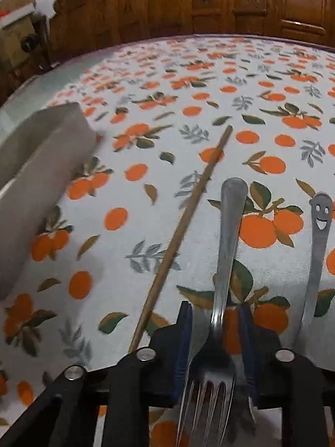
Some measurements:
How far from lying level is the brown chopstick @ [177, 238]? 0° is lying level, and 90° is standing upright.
0°
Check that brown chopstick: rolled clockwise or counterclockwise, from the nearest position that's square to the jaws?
CW
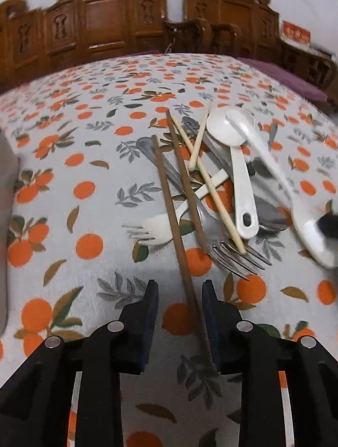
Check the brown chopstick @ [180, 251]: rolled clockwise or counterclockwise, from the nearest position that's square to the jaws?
CCW
